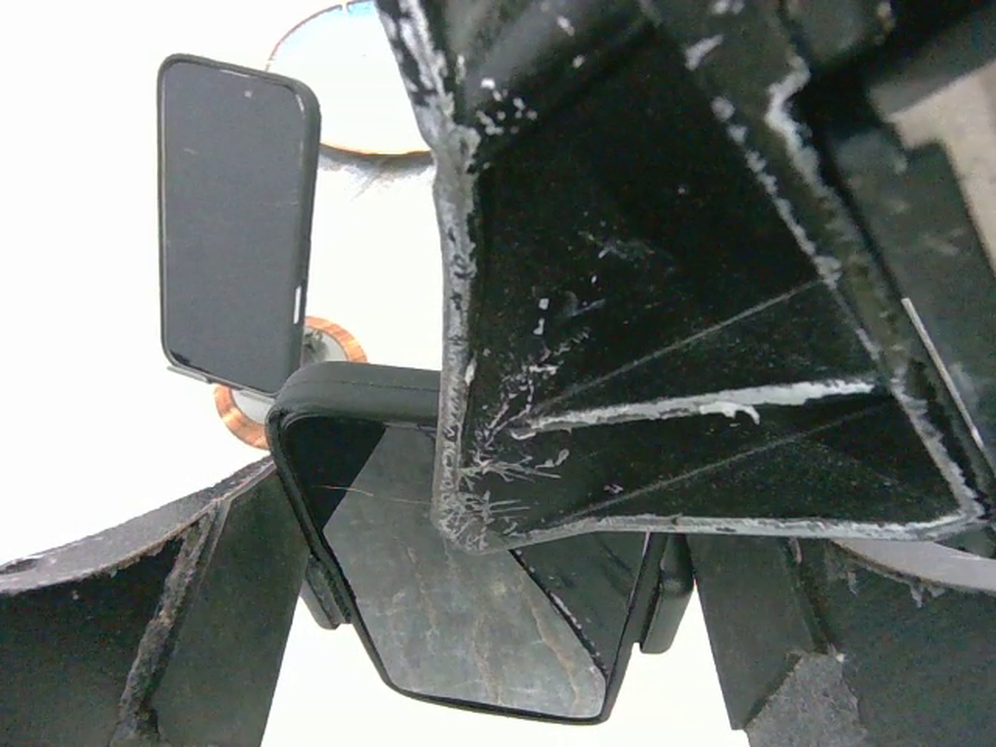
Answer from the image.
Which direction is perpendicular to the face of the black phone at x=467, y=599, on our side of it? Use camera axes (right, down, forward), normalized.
(-0.17, 0.60, -0.78)
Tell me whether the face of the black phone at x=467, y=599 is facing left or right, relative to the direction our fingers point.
Left.
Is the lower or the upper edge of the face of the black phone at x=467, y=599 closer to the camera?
Upper.
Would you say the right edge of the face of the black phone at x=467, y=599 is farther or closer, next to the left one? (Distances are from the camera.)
Closer.
